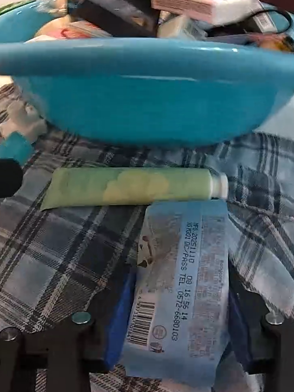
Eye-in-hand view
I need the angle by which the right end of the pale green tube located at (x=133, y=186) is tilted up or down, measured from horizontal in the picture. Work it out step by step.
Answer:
Ends: right (x=227, y=184); left (x=40, y=190)
Result: Up by 2 degrees
